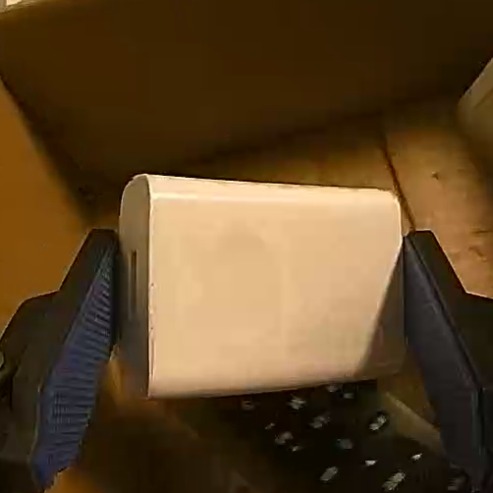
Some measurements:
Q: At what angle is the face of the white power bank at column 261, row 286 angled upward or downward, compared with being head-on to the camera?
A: up by 2 degrees
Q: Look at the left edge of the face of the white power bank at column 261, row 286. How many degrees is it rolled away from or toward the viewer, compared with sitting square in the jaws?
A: toward by 19 degrees
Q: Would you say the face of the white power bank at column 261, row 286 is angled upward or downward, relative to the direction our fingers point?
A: up
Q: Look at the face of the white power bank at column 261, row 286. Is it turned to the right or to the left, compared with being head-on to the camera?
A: right
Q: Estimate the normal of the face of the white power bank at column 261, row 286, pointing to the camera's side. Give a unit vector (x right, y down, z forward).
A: (0.32, -0.09, -0.94)
